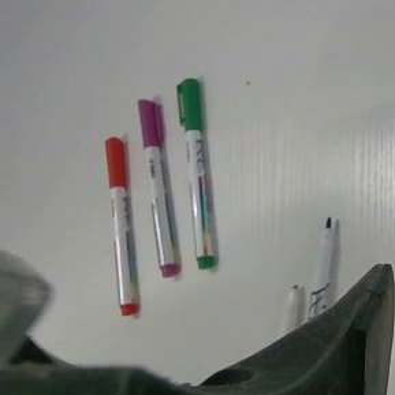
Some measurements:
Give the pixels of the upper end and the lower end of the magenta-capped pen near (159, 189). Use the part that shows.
(148, 100) and (169, 277)

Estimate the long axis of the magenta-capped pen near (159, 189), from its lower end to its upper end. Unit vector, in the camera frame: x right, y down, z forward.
[-0.11, -0.92, 0.37]

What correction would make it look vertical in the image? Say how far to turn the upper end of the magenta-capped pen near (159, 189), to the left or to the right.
Turn it to the right by 7°.

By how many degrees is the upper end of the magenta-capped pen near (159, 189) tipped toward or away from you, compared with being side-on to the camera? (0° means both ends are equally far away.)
Away from me by 23°.

